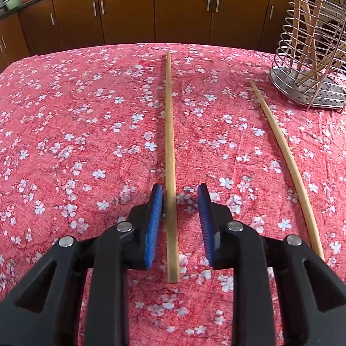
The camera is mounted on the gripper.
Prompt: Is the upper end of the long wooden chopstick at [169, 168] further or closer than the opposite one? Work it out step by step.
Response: Ends: upper [168, 52]; lower [173, 283]
Axis, lower to upper (right, down, forward): (-0.03, -0.87, 0.50)
Result: further

